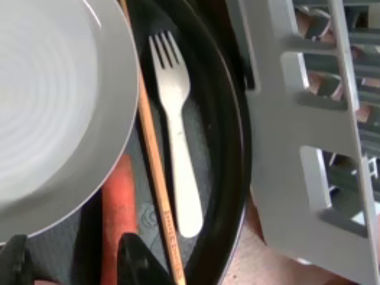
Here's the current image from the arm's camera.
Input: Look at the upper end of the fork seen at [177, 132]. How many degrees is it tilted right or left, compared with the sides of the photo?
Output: 7 deg left
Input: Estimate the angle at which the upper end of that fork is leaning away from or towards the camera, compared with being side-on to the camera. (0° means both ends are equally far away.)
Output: 24 deg towards
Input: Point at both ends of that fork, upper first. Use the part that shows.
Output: [165, 32] and [190, 236]
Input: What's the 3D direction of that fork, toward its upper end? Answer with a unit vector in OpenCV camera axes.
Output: [-0.09, -0.91, -0.41]
